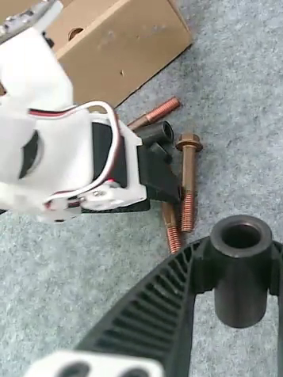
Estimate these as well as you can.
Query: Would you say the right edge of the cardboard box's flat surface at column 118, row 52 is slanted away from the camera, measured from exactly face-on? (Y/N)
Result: Y
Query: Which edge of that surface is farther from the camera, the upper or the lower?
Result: The lower edge
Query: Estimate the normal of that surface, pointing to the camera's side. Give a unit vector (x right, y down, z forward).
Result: (0.39, 0.70, -0.60)
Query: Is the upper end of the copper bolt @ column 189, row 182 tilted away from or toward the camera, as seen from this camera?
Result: Away from the camera
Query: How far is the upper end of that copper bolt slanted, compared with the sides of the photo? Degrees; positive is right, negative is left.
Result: 1
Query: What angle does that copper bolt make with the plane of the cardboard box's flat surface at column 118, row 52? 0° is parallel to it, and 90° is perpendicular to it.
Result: 56°
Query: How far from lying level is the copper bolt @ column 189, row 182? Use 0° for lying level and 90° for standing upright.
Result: 5°
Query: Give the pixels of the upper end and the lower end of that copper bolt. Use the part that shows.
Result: column 189, row 133 and column 188, row 231
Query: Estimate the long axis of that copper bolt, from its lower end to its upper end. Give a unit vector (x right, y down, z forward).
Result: (0.05, -0.95, 0.31)
